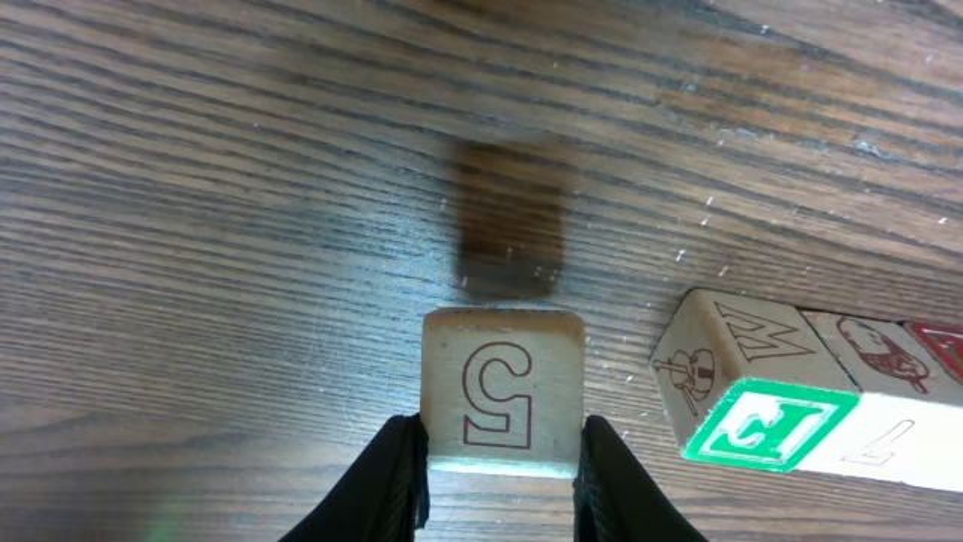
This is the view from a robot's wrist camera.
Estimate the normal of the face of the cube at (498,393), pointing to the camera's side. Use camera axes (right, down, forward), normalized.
[-0.06, -0.11, -0.99]
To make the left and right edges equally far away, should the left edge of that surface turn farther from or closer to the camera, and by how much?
Turn it closer to the camera by 1°
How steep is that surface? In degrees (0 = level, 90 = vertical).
42°
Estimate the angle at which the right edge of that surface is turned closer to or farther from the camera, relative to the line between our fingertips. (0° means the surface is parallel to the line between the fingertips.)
Closer by 3°
